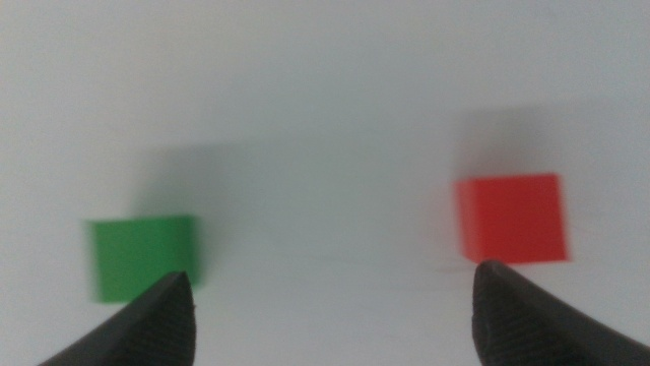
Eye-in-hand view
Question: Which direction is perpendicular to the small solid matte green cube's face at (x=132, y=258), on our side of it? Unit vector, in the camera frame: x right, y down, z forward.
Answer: [-0.02, -0.02, -1.00]

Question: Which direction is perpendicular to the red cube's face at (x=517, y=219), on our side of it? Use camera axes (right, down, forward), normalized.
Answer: [-0.15, -0.08, -0.99]

